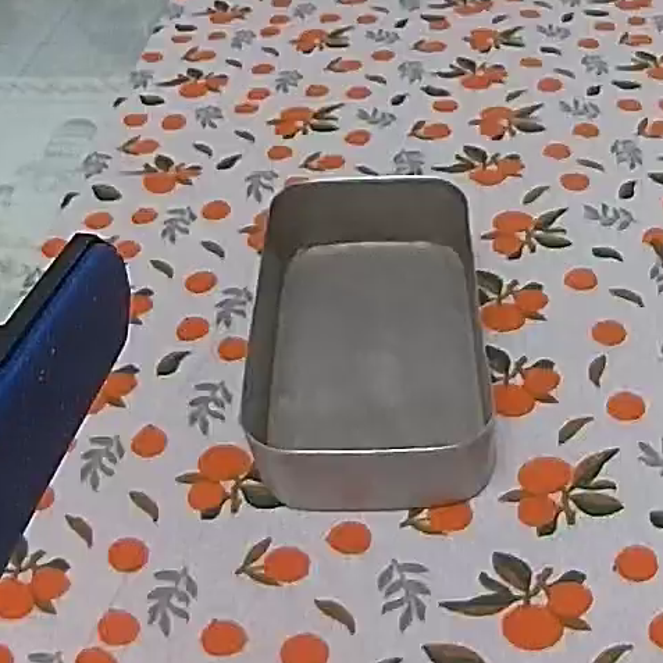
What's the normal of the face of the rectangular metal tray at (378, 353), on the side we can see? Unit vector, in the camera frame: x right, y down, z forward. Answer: x=-0.09, y=-0.66, z=-0.74
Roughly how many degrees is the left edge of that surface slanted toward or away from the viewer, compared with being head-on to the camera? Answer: 5 degrees away.
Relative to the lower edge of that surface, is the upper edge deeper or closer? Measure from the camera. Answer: Deeper.
